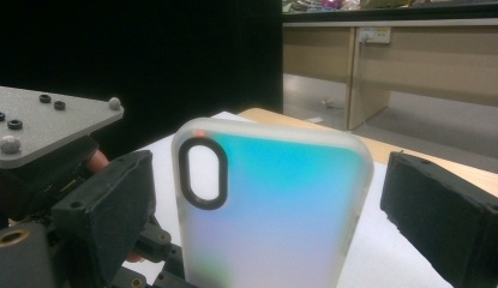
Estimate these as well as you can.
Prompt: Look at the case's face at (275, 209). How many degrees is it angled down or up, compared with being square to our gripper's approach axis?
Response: 9 degrees down

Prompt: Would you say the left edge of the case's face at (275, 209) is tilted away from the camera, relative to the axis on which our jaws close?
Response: yes

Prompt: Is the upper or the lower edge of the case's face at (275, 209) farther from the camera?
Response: the lower edge

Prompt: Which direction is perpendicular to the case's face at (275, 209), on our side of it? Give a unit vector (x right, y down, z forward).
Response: (-0.14, 0.44, -0.89)

